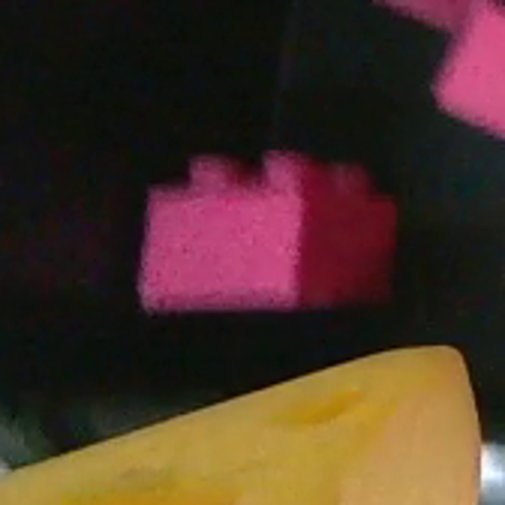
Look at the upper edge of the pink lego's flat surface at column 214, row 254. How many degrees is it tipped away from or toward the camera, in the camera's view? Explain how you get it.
Normal (right, down, forward): (-0.60, -0.06, -0.80)
Result: away by 4 deg

